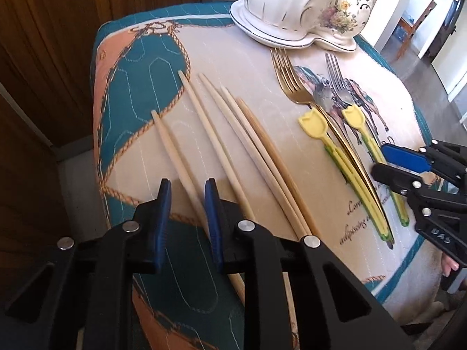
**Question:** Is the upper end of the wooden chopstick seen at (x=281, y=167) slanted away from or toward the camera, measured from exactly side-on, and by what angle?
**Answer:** 7° away from the camera

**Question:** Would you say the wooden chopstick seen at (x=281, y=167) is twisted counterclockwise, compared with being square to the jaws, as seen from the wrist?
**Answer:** Yep

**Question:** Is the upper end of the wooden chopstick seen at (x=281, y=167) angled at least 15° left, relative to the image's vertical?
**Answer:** Yep

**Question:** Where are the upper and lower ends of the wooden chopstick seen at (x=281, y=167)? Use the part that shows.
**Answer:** (x=237, y=97) and (x=319, y=240)

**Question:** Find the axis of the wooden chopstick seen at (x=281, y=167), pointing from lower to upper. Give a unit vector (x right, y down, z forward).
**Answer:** x=-0.46, y=-0.87, z=0.20

